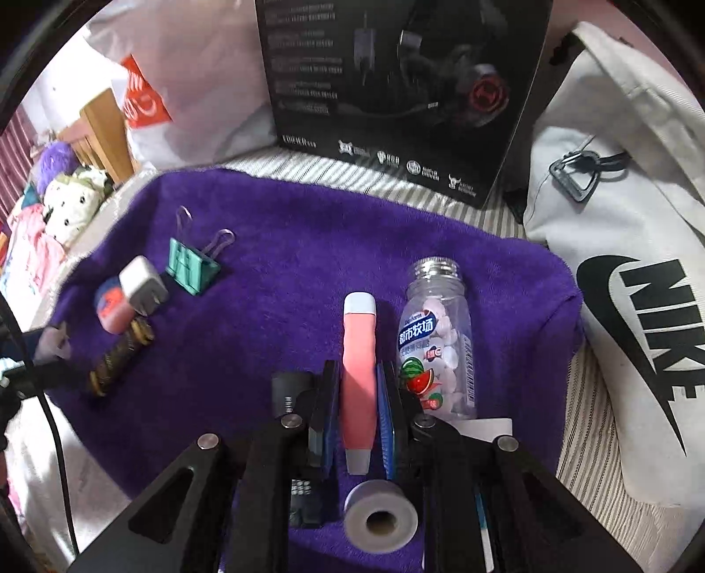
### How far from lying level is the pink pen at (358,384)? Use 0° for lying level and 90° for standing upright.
4°

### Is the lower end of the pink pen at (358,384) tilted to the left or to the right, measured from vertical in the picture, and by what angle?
0°

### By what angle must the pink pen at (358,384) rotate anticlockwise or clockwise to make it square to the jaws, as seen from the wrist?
0°

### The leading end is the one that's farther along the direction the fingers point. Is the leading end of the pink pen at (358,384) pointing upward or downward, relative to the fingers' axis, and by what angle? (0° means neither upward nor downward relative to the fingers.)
51° upward

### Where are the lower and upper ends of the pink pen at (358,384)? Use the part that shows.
(358,474) and (359,292)

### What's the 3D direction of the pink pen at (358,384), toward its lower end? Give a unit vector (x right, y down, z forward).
x=-0.01, y=0.89, z=-0.45

